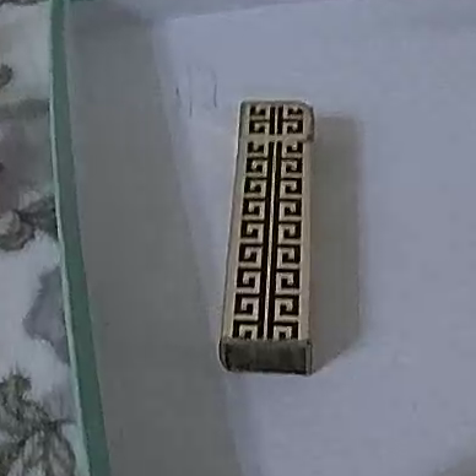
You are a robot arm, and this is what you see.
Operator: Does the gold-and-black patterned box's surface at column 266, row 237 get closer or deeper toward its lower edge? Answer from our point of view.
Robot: Closer
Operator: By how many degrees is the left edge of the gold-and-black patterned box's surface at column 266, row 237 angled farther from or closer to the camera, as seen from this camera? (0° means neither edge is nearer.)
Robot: Farther from the camera by 3 degrees
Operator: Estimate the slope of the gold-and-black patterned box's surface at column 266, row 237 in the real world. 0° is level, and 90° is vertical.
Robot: 2 degrees
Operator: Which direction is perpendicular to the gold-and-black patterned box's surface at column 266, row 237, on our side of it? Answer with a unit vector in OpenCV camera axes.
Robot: (-0.07, -0.61, -0.79)
